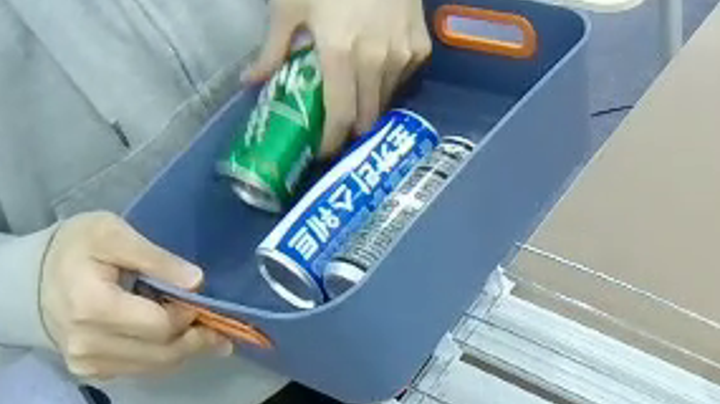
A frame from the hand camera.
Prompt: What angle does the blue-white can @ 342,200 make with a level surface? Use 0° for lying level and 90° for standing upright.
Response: 0°

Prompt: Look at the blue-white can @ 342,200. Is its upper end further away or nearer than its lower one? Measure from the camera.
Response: further away

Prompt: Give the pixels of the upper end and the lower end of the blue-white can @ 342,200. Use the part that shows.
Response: 420,115 and 267,287

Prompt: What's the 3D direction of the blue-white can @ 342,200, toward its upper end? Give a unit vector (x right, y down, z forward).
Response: x=0.59, y=-0.68, z=0.43

